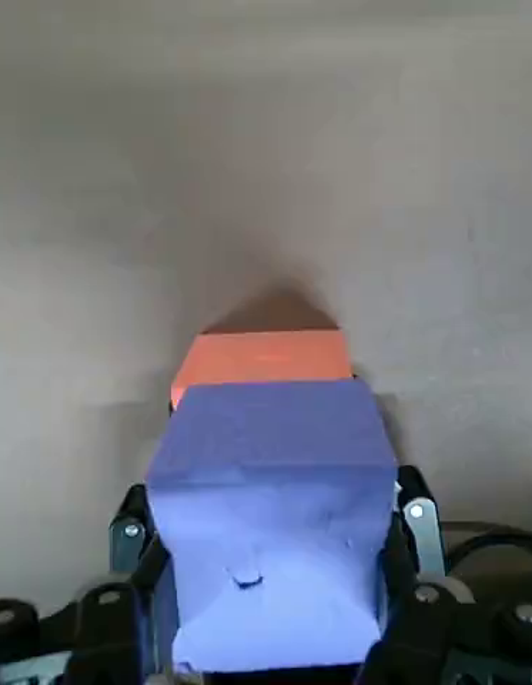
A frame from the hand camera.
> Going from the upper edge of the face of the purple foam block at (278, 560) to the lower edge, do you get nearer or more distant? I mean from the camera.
more distant
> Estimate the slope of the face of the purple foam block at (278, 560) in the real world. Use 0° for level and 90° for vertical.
5°
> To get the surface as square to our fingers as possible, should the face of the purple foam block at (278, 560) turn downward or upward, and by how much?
turn it 9° upward
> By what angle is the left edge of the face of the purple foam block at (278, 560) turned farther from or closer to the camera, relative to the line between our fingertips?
4° closer to the camera
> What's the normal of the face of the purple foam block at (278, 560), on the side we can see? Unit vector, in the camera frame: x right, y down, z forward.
x=-0.01, y=0.26, z=-0.96
